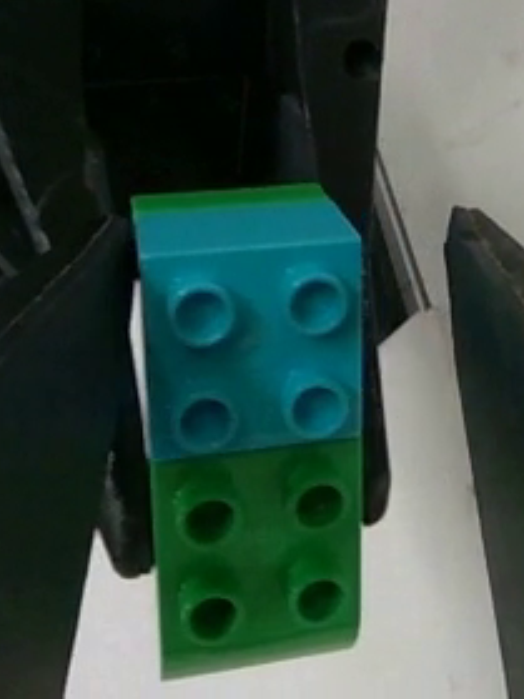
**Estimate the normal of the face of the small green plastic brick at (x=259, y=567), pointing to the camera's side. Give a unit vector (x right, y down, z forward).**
(0.12, 0.43, -0.90)

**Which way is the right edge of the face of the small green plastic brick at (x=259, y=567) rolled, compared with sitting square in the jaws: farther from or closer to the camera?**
Farther

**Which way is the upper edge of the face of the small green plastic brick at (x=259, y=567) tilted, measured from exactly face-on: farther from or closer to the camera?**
Closer

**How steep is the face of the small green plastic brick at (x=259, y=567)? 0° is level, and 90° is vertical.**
76°

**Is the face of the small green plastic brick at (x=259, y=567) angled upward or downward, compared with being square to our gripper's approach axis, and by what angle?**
38° up

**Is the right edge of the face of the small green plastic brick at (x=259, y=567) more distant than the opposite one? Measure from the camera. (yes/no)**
Yes

